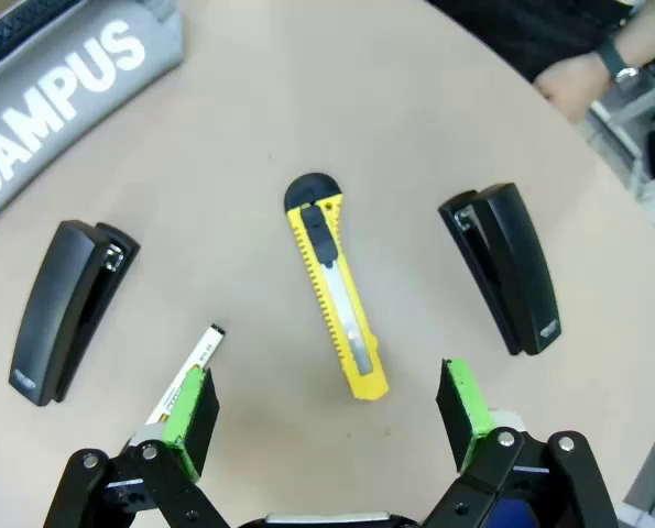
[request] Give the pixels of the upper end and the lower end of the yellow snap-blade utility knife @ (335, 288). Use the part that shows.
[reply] (298, 176) and (371, 400)
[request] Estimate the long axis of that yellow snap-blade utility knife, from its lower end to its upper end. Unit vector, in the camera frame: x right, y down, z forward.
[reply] (-0.31, -0.95, 0.01)
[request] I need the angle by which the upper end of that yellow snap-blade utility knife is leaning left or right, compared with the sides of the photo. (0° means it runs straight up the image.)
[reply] 18 degrees left.
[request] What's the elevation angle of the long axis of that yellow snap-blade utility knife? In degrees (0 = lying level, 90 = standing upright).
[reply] 2 degrees.
